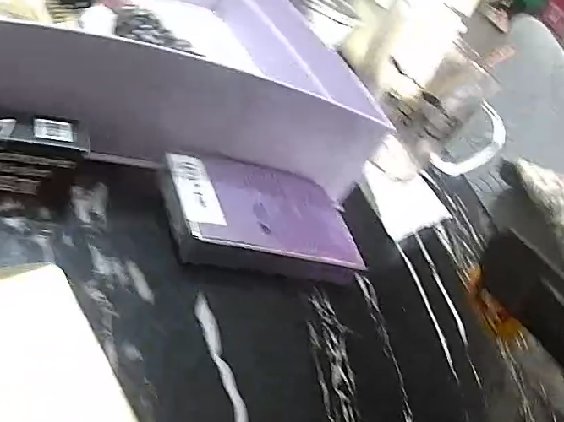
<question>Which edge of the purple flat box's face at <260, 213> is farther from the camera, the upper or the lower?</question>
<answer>the upper edge</answer>
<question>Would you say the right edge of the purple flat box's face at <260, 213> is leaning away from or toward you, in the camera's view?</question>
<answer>away from me</answer>
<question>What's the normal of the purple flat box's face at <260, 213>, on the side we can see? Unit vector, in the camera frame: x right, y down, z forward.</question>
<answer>[0.53, -0.65, -0.54]</answer>
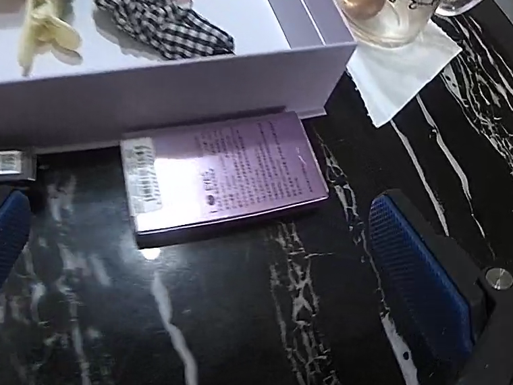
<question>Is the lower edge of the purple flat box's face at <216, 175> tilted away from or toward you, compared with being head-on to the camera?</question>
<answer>toward me</answer>
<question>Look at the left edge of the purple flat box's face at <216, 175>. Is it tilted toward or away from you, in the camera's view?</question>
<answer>toward me</answer>
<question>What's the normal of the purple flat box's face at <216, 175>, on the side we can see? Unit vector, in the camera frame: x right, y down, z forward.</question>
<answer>[0.22, -0.36, -0.91]</answer>
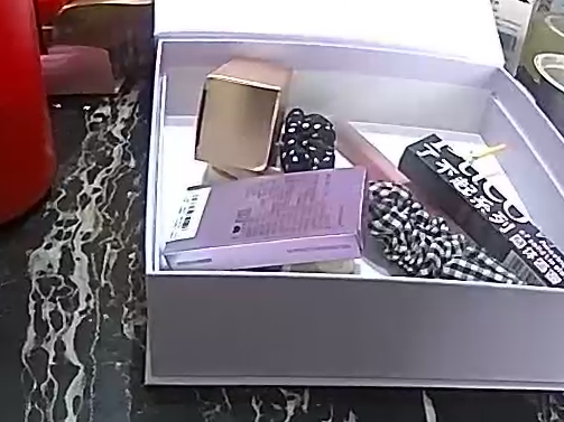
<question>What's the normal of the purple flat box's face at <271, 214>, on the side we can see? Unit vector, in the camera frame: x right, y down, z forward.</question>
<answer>[-0.22, -0.73, -0.65]</answer>
